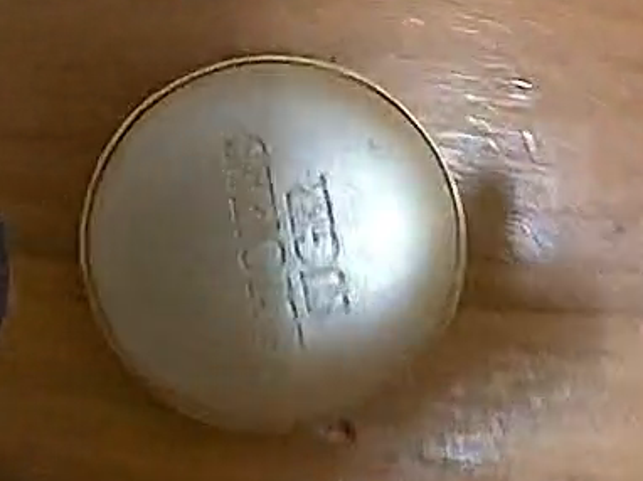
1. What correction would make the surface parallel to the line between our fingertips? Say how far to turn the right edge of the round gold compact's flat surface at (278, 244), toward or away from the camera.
turn it toward the camera by 7 degrees
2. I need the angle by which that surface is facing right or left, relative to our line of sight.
right by 5 degrees
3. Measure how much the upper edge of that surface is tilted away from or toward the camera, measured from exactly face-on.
toward by 6 degrees
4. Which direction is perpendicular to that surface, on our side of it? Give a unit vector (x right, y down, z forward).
[0.13, 0.10, -0.99]
